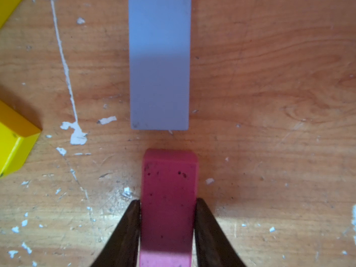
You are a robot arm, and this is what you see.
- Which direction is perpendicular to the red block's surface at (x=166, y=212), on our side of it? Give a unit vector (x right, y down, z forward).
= [0.02, 0.18, -0.98]
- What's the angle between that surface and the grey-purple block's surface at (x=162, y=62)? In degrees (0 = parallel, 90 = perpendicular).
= 3°.
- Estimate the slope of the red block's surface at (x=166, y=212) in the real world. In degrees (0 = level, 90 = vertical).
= 4°.
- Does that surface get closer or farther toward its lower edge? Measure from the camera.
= Farther.
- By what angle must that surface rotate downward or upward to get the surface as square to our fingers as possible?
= Turn it downward by 23°.
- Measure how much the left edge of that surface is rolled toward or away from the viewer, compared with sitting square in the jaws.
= Away from the viewer by 2°.
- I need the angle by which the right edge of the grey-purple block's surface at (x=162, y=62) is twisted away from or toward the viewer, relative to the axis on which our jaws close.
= Toward the viewer by 2°.
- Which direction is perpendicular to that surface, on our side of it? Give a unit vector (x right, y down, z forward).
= [0.01, 0.23, -0.97]
